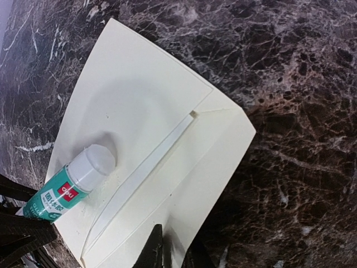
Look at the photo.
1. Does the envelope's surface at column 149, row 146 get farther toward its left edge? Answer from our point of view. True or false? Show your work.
Normal (right, down, forward): [-0.47, 0.04, -0.88]
Result: True.
